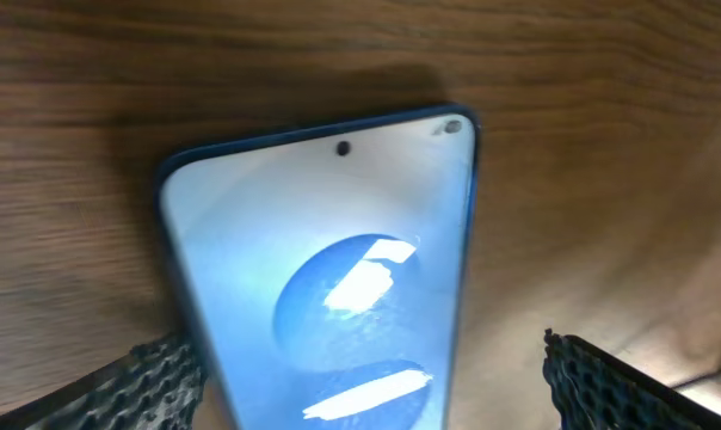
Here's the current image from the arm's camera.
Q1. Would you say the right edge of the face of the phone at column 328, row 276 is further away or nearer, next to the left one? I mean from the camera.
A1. Further away

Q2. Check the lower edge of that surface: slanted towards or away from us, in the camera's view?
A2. Away

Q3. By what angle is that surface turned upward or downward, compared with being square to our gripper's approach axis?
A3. Down by 2°

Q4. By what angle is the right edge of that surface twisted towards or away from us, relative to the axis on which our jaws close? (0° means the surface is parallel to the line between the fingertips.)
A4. Away by 27°

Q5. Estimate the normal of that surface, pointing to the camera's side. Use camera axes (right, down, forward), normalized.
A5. x=0.41, y=0.42, z=-0.81

